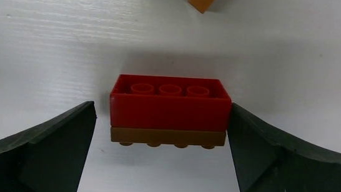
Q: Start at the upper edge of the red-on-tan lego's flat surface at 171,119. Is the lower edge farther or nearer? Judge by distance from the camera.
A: Farther
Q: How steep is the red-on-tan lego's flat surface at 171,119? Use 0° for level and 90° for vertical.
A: 1 degree
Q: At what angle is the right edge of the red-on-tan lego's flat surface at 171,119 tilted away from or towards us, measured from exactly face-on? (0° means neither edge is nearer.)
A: Away from us by 2 degrees
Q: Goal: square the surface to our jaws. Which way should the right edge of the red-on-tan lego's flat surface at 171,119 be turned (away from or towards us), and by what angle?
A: Turn it towards us by 2 degrees
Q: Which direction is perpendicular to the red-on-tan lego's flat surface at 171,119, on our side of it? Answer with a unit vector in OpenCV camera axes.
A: (0.03, 0.40, -0.91)
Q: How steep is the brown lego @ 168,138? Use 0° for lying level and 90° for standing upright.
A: 1 degree
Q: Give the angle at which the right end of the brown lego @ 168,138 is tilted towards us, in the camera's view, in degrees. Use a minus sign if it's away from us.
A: -4
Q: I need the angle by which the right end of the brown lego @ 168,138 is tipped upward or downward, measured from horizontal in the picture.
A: Downward by 3 degrees
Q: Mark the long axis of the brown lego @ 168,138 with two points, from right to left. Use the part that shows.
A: 225,140 and 110,135
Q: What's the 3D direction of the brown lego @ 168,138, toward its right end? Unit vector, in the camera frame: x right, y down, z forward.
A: (1.00, 0.05, 0.06)
